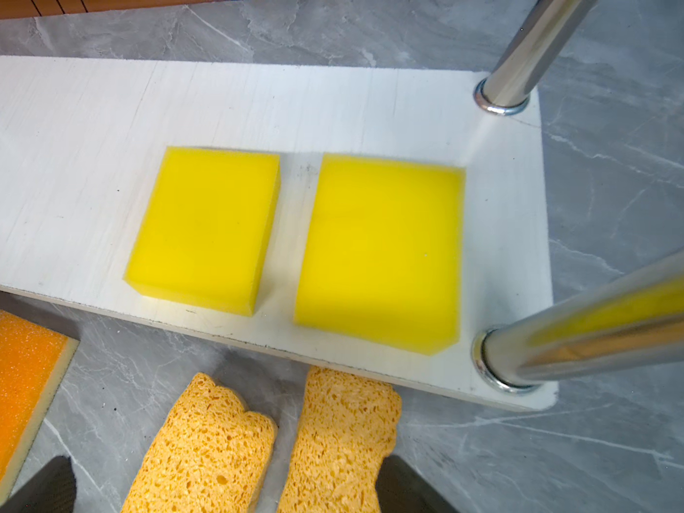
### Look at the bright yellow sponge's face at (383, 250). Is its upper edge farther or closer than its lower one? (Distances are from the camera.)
farther

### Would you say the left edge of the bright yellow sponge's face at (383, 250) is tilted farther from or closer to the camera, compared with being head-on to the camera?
closer

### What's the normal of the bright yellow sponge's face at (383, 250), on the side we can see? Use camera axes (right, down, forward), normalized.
(0.14, -0.41, -0.90)

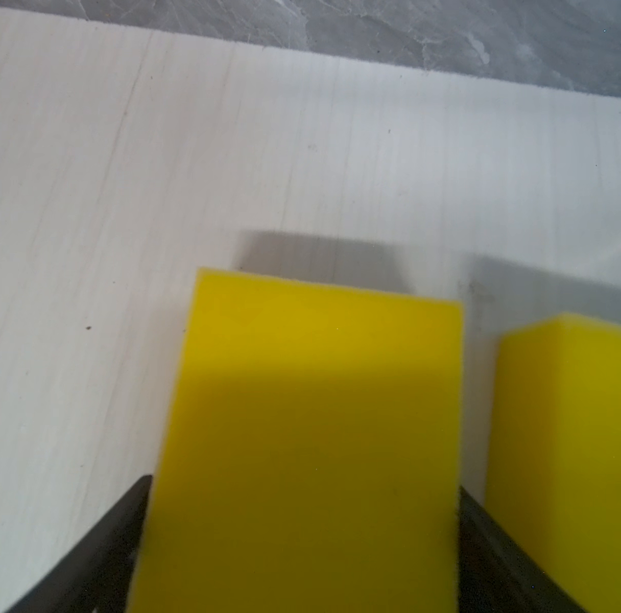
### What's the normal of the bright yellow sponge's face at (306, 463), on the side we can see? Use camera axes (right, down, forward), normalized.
(0.04, -0.22, -0.97)

